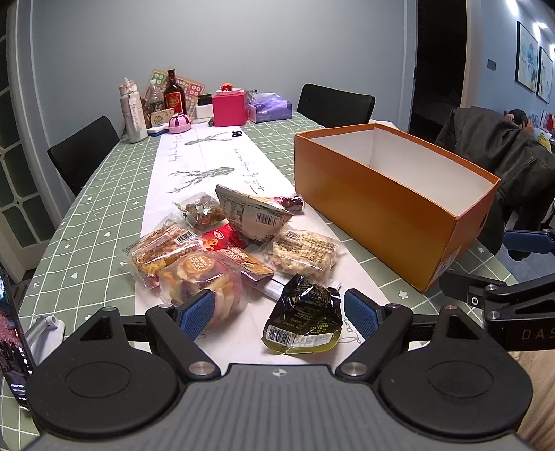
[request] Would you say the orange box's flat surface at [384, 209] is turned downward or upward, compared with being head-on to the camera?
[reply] Down
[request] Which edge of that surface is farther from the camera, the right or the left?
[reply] Left
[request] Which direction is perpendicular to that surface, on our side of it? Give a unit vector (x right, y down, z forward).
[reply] (-0.85, 0.34, -0.40)
